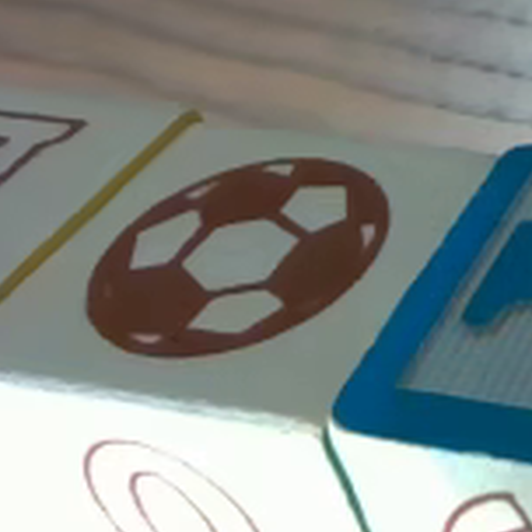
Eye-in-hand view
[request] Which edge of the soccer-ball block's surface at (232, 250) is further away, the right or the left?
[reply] the left edge
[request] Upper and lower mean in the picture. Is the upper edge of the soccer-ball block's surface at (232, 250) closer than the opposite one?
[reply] no
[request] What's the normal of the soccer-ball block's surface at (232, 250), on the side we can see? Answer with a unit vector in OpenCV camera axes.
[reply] (-0.35, -0.70, -0.62)
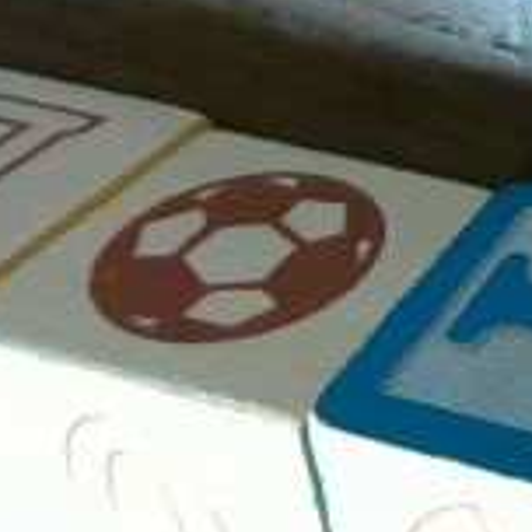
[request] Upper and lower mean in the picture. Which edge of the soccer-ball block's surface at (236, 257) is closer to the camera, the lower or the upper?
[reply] the lower edge
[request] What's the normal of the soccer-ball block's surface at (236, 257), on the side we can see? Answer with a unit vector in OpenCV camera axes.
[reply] (-0.24, -0.72, -0.66)
